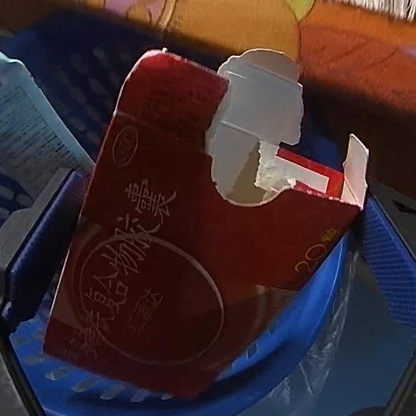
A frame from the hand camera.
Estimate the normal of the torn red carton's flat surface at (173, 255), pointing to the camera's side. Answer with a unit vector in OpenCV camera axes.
(-0.05, 0.45, -0.89)
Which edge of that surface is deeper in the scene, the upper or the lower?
lower
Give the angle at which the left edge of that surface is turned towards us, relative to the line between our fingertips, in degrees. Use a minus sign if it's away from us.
-3
